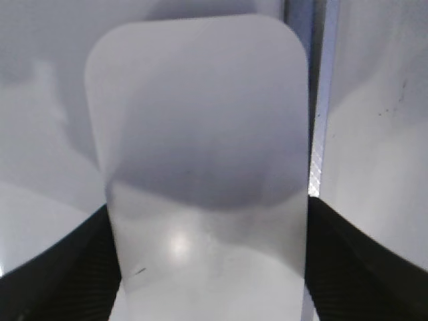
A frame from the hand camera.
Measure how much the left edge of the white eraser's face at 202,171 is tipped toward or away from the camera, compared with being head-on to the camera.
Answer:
toward the camera by 2°
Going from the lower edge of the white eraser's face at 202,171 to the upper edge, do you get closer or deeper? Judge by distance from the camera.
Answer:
closer
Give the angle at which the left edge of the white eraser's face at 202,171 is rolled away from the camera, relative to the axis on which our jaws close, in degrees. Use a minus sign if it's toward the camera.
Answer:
-2
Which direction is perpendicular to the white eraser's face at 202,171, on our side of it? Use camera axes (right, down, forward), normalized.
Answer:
[0.06, 0.33, -0.94]
